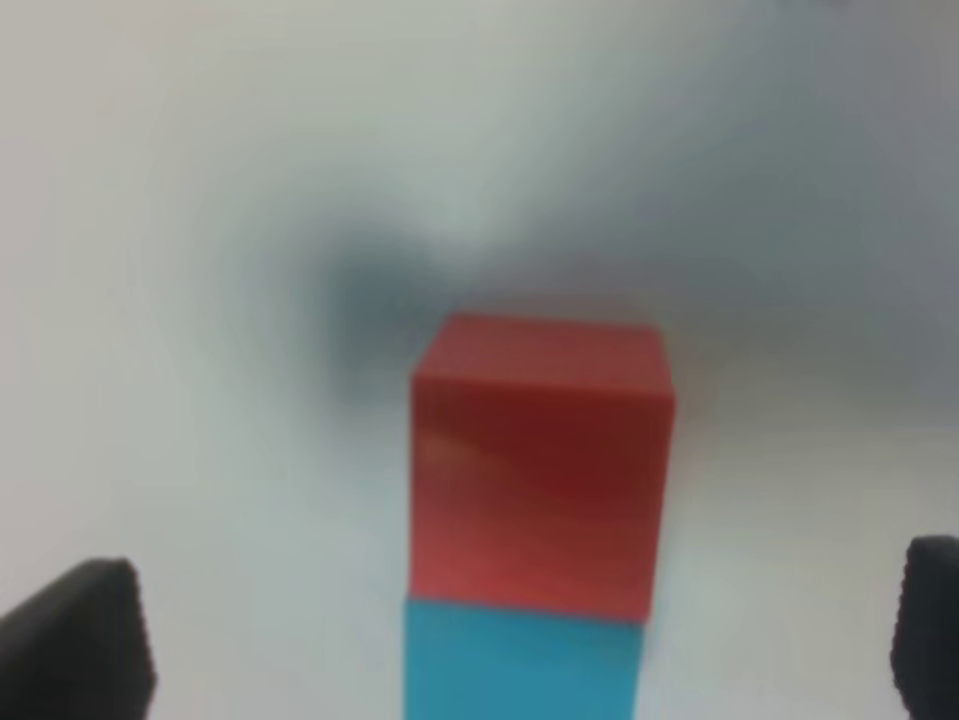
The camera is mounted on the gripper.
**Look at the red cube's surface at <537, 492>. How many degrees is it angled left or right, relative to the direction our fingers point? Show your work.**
Normal (right, down, forward): x=-0.10, y=0.29, z=-0.95
Fingers: x=-0.01, y=-0.38, z=0.93
Result: 6° left

